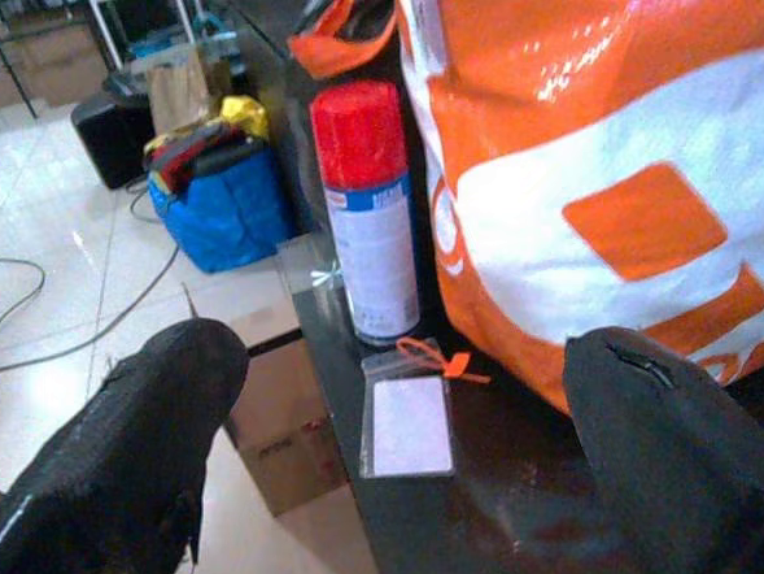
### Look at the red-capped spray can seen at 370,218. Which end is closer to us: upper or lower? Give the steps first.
Ends: upper 352,82; lower 388,344
Axis, lower to upper (right, down, forward): (-0.10, -0.78, -0.61)
Result: The upper end

